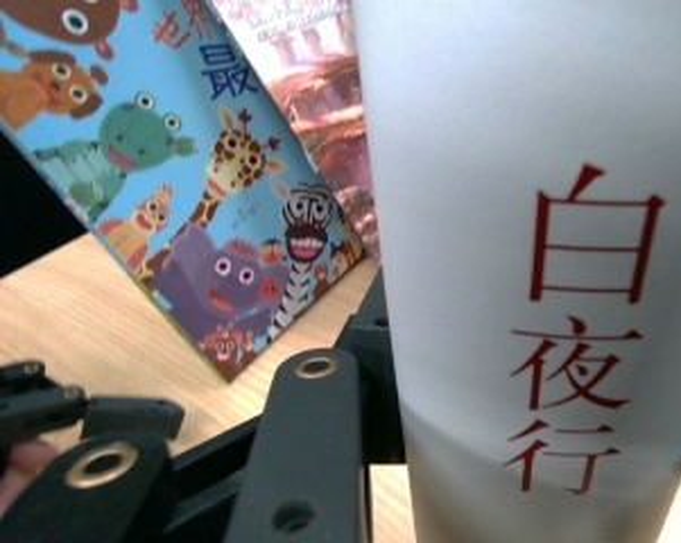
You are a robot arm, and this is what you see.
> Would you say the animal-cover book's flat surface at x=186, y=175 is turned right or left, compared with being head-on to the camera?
Right
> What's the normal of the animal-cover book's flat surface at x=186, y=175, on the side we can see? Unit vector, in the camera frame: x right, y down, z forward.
(0.63, 0.12, -0.76)
